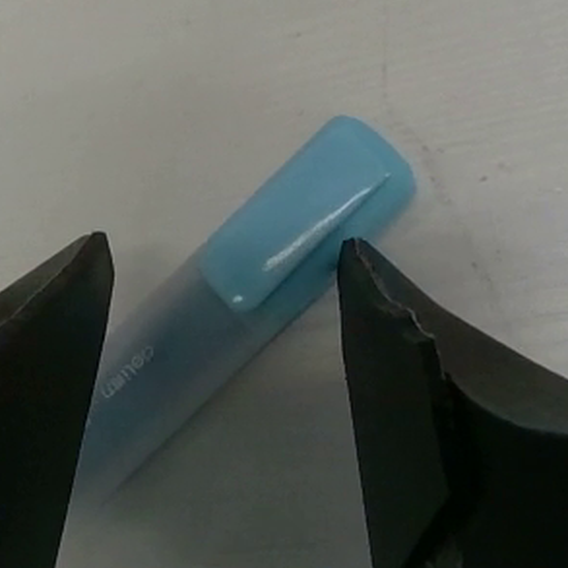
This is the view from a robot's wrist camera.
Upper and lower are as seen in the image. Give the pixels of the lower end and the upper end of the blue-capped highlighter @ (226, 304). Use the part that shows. (62, 487) and (377, 134)
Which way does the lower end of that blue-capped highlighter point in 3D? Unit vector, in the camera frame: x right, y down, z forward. [-0.67, 0.74, 0.12]
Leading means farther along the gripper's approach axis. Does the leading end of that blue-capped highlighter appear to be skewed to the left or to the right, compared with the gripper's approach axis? Right
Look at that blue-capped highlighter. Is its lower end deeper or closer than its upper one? Deeper
